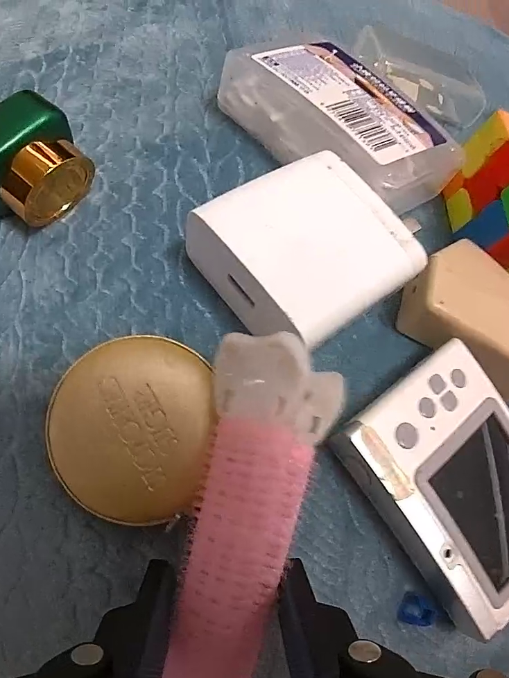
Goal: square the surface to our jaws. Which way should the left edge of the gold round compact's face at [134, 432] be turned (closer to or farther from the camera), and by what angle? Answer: turn it farther from the camera by 5°
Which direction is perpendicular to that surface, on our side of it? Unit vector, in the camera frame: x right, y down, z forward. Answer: x=0.17, y=-0.30, z=-0.94
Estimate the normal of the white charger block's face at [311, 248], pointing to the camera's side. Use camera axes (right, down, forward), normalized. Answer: x=0.17, y=-0.32, z=-0.93
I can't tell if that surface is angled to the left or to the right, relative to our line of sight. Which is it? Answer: right
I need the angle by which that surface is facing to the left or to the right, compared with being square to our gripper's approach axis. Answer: right by 5°
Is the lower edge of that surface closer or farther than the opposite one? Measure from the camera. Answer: closer
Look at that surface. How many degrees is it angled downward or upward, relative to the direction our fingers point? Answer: up by 18°
